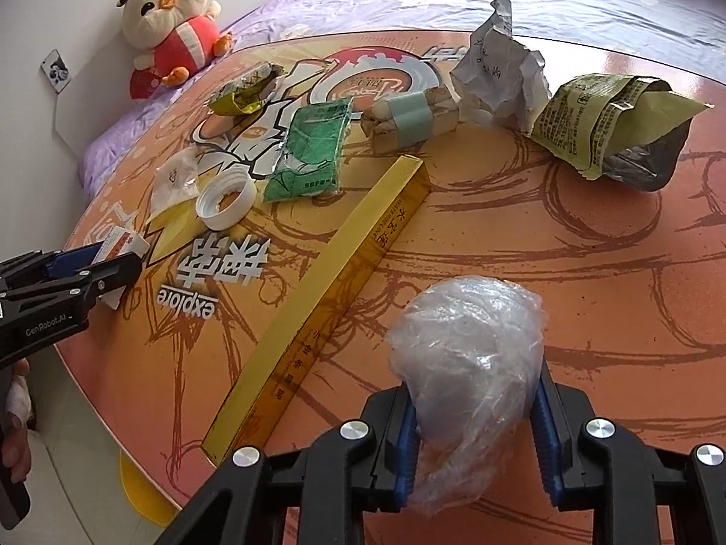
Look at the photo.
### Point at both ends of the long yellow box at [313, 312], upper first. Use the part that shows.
[422, 162] and [222, 470]

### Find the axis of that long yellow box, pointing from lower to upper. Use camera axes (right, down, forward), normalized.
x=0.55, y=-0.79, z=0.27

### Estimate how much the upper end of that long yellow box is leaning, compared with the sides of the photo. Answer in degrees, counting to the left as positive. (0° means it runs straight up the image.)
-33

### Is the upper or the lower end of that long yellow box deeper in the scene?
upper

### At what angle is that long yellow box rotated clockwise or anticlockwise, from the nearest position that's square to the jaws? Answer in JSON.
{"direction": "clockwise", "degrees": 34}

